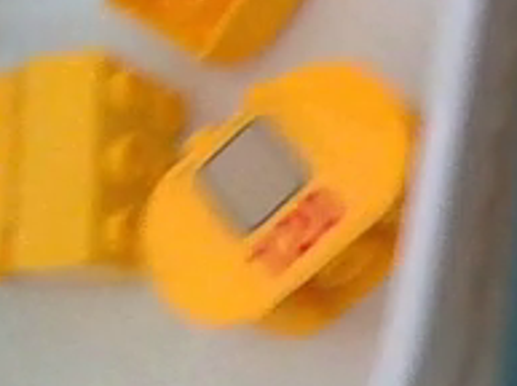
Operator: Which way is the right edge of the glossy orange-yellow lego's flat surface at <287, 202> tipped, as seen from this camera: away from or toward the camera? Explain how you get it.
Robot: Normal (right, down, forward): x=-0.47, y=-0.18, z=-0.87
Result: toward
